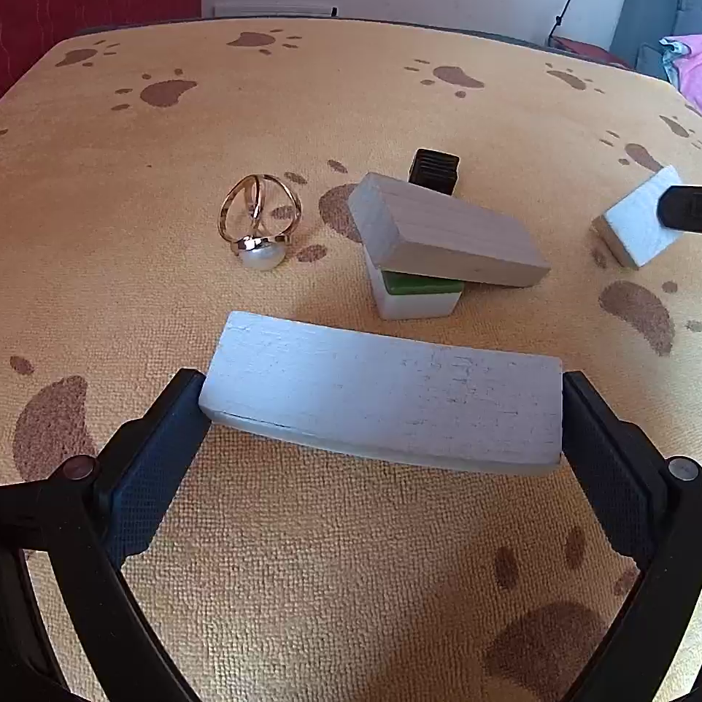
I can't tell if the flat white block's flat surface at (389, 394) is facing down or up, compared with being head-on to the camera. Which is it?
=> Up
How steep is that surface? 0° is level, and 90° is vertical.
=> 11 deg
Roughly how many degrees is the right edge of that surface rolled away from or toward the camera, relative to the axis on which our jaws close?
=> 1 deg toward
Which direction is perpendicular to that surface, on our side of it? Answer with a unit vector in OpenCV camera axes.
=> (-0.05, -0.42, -0.91)
